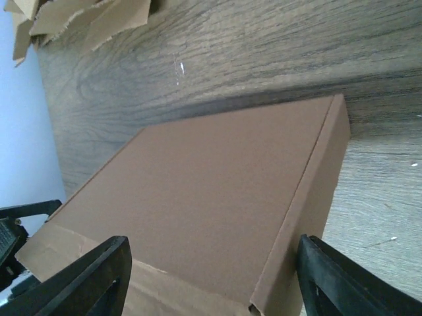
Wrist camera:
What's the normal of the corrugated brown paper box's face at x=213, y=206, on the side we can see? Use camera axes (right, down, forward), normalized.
x=-0.43, y=-0.78, z=-0.46
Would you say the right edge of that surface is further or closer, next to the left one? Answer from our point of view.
Closer.
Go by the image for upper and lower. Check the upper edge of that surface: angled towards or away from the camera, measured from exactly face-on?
Away from the camera.
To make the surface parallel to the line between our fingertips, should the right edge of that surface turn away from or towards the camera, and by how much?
Turn it 25 deg away from the camera.
